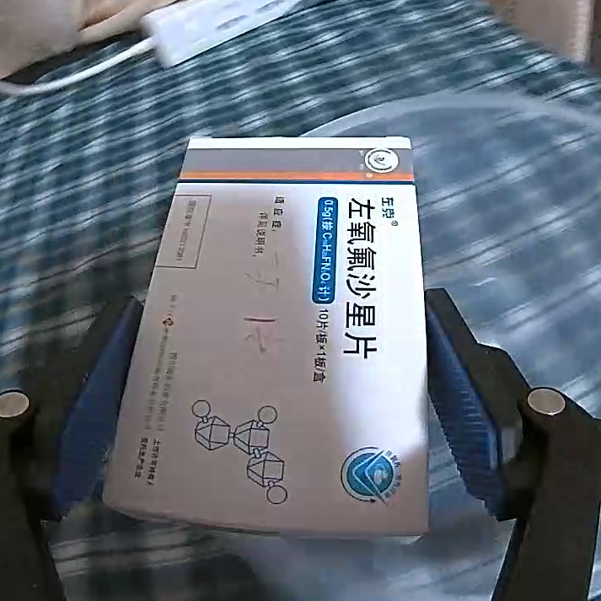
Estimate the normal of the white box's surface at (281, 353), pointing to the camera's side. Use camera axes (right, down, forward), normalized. [-0.06, -0.46, -0.88]
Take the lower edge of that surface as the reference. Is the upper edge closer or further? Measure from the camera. further
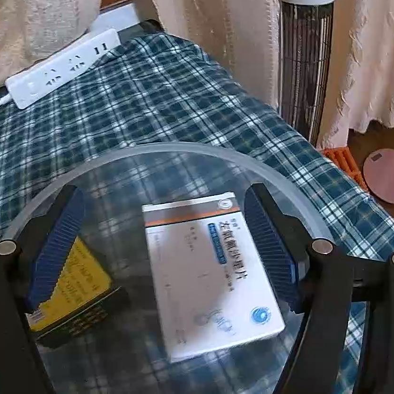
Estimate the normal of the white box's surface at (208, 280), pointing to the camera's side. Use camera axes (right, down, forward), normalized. [0.02, -0.57, -0.82]
